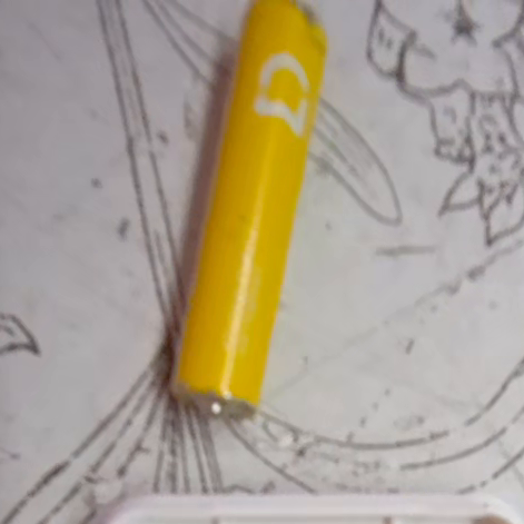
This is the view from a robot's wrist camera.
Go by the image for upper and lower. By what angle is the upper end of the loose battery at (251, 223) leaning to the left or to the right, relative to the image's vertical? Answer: right by 11 deg
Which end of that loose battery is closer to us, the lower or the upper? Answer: lower
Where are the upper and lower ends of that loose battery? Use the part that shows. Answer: (296, 1) and (214, 409)
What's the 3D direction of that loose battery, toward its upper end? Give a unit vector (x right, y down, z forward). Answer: [0.25, -0.90, 0.34]
